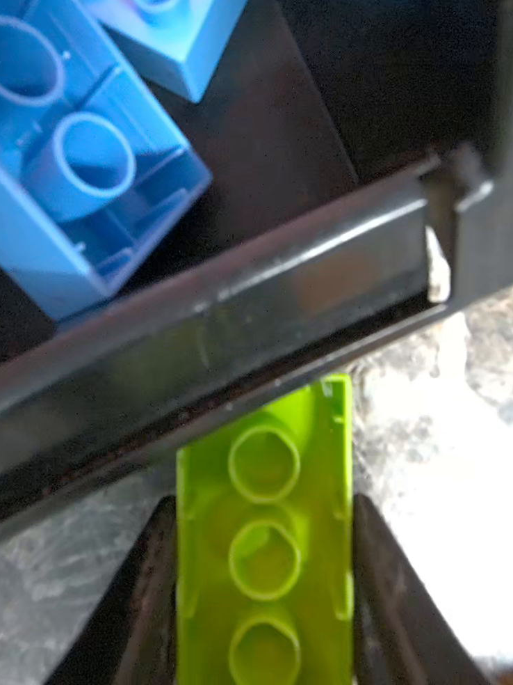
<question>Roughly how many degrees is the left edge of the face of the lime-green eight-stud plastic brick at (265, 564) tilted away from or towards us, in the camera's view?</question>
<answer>2 degrees away from us.</answer>
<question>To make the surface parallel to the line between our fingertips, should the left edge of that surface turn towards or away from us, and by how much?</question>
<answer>Turn it 3 degrees towards us.</answer>
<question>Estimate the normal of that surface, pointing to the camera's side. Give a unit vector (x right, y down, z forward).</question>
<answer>[-0.05, 0.02, -1.00]</answer>
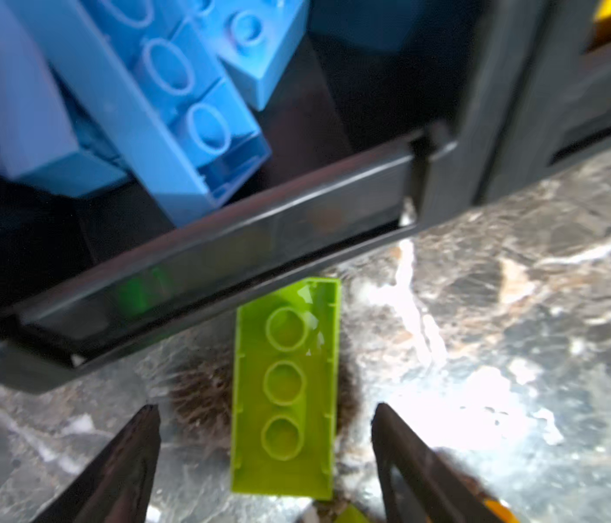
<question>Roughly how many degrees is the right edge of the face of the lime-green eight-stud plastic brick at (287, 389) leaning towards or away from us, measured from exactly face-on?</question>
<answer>3 degrees away from us.</answer>
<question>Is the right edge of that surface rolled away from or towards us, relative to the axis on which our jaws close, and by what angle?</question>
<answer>2 degrees towards us.</answer>
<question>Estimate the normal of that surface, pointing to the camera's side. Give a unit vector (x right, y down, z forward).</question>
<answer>[0.12, 0.00, -0.99]</answer>
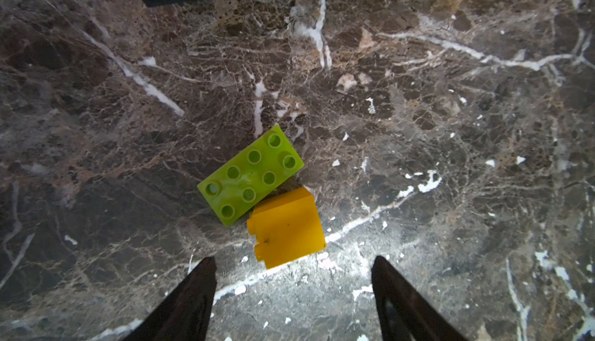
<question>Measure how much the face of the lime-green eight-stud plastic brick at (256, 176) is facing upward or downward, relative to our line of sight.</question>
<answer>6 degrees downward.</answer>
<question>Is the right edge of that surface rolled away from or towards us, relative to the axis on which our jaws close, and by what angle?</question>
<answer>6 degrees away from us.</answer>
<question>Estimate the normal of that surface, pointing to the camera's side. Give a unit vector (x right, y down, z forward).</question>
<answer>[0.14, 0.08, -0.99]</answer>
